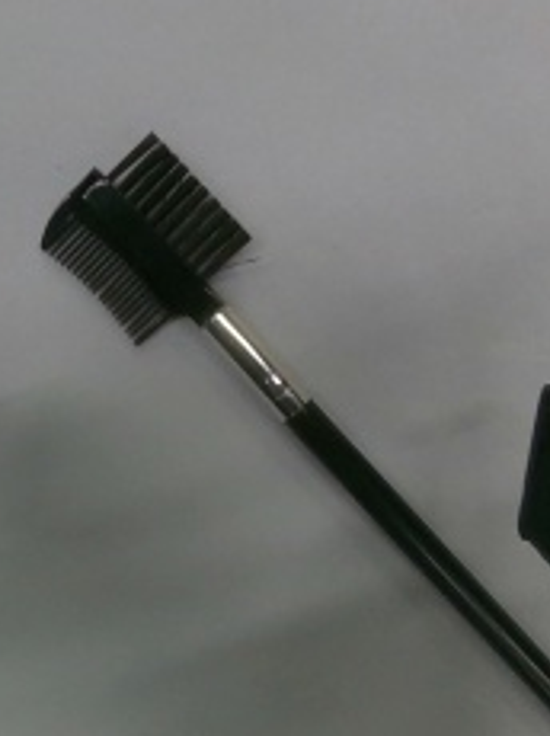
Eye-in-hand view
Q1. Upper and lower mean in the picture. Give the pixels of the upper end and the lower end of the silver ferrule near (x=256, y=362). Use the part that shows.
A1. (x=214, y=314) and (x=299, y=411)

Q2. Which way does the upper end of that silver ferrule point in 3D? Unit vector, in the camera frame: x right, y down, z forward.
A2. [-0.65, -0.75, -0.12]

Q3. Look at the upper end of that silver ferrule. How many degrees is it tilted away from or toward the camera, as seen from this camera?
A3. 5° toward

